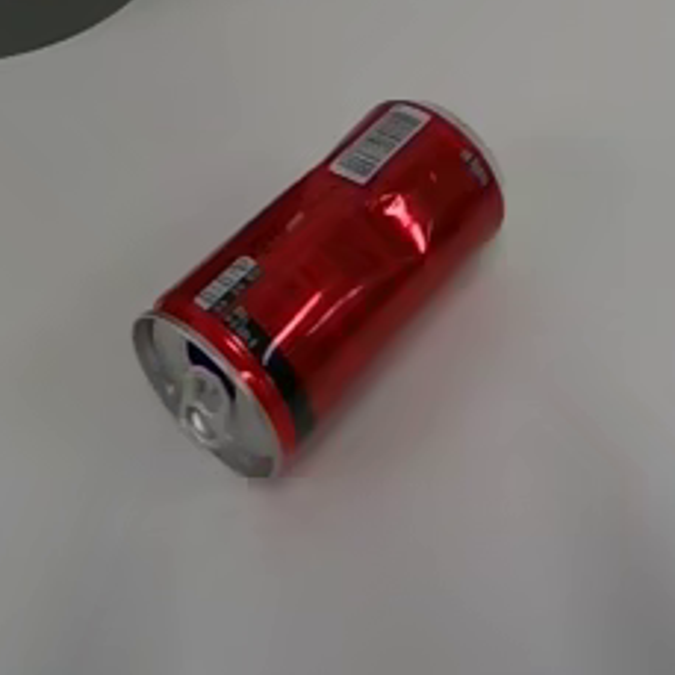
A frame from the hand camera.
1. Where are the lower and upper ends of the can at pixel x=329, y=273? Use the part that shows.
x=183, y=426 and x=466, y=127
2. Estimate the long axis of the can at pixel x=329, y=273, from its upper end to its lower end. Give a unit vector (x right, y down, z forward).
[-0.63, 0.66, -0.41]
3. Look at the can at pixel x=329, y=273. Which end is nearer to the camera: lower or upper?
The lower end
